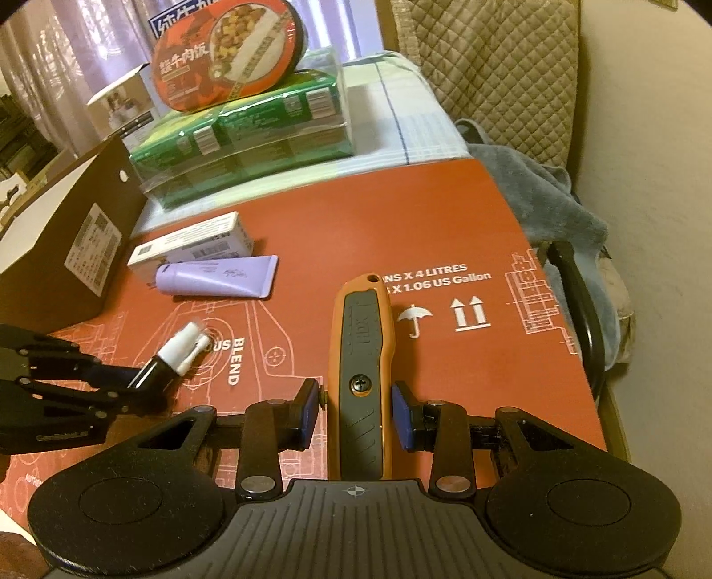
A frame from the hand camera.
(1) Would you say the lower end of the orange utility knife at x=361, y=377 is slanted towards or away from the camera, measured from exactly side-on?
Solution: Towards
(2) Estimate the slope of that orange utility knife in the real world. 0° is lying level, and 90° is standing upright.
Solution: 2 degrees
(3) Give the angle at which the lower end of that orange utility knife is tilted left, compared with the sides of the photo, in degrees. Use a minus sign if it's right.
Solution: 1
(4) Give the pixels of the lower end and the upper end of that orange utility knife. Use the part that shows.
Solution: x=359, y=480 and x=362, y=273
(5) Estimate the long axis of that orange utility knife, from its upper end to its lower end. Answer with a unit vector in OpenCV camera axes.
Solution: (-0.02, 0.77, -0.63)
